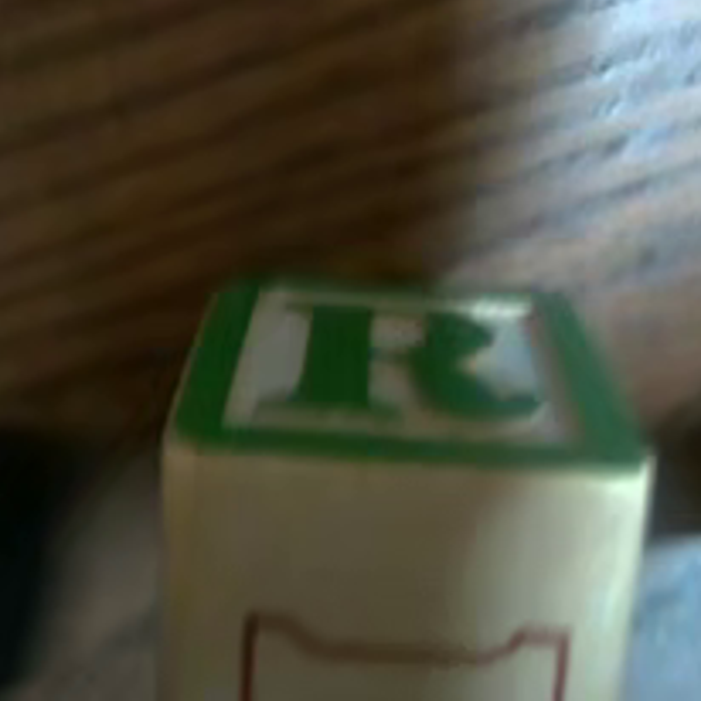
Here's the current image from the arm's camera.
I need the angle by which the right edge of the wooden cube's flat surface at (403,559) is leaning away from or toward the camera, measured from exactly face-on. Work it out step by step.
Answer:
Normal (right, down, forward): x=-0.06, y=0.37, z=-0.93
Result: 1° toward
